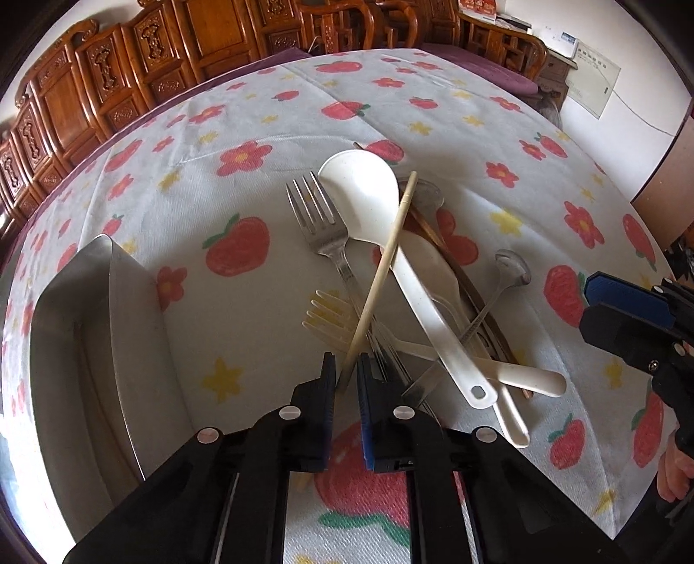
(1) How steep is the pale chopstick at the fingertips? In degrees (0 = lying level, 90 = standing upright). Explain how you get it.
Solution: Ends: upper (415, 171); lower (338, 391)
Axis, lower to upper (right, down, forward): [0.35, -0.92, 0.18]
Up: [-0.03, -0.45, -0.89]
Result: 15°.
